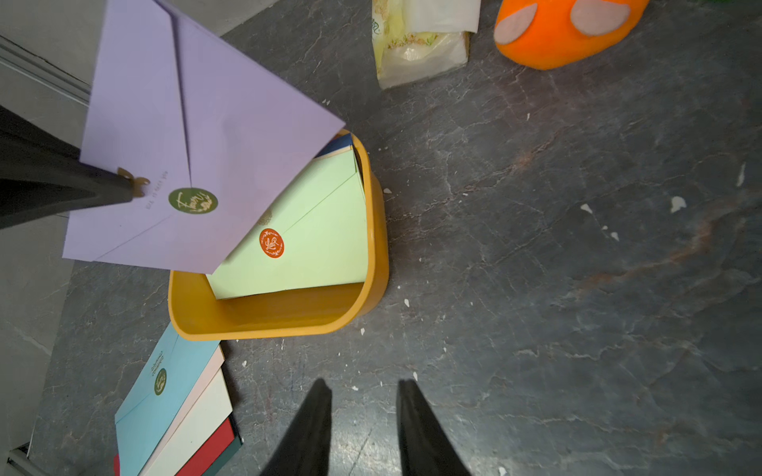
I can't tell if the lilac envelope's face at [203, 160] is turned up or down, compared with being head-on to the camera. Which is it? Down.
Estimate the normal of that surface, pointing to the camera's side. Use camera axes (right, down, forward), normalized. (0.31, 0.83, -0.46)
